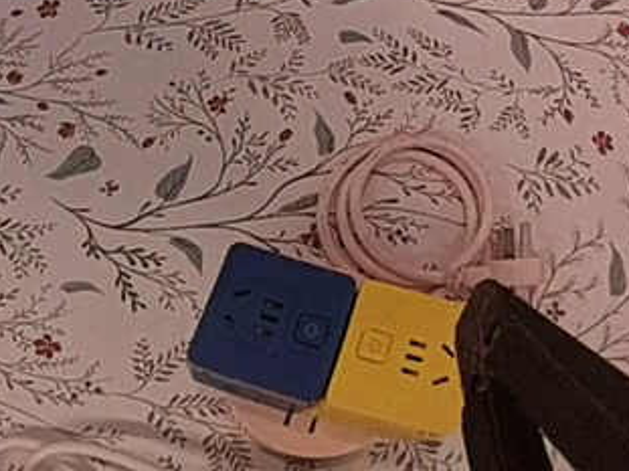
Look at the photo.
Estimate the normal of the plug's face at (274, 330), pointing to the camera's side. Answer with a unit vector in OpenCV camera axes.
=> x=0.10, y=-0.31, z=-0.94
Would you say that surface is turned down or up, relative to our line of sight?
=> up
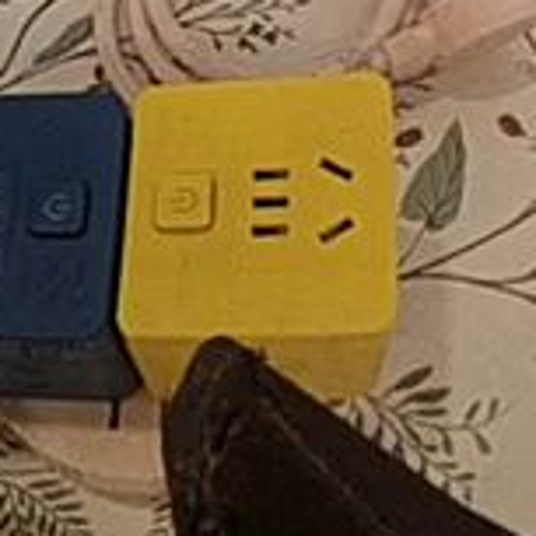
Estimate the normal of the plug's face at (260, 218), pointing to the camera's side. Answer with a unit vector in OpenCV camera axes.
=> x=-0.02, y=-0.31, z=-0.95
